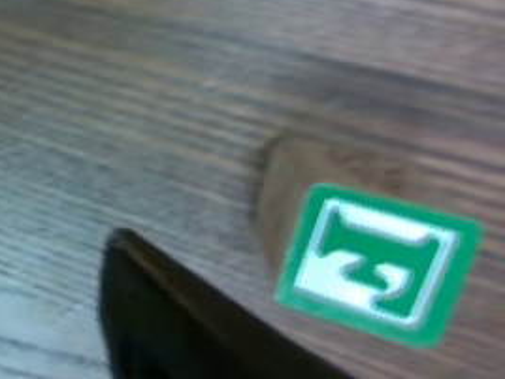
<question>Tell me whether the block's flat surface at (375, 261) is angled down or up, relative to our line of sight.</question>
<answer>Down</answer>
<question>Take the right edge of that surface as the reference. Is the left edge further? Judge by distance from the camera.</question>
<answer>No</answer>
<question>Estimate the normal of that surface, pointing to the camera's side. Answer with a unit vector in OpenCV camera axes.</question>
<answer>[0.14, 0.39, -0.91]</answer>
